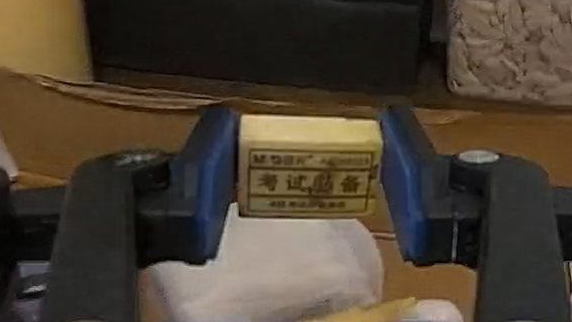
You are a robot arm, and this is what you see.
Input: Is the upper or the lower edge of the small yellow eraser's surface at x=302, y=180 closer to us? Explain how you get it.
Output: Normal (right, down, forward): (0.03, 0.55, -0.84)
Result: the upper edge
